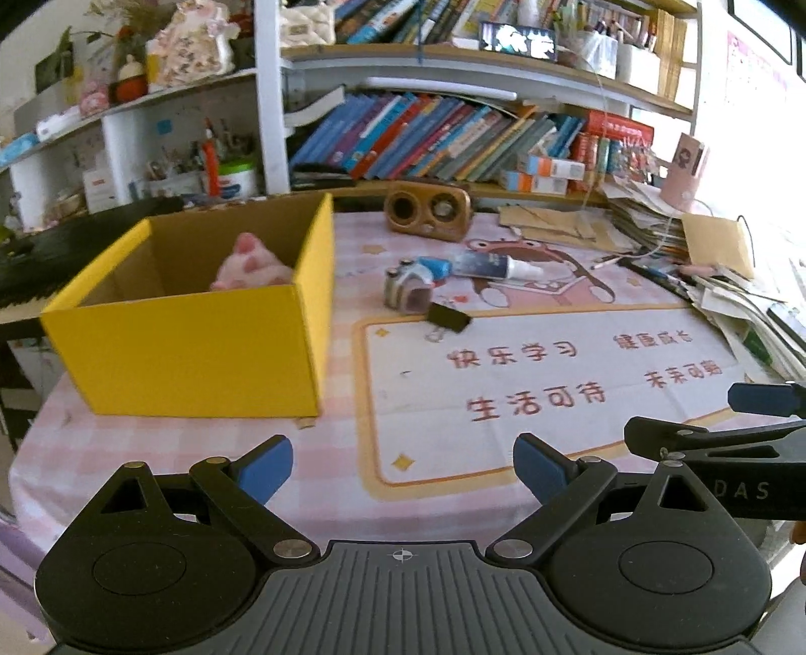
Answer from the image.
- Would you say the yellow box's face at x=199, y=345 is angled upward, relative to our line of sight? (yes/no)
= No
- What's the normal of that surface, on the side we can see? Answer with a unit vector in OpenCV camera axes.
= (0.09, 0.59, -0.80)
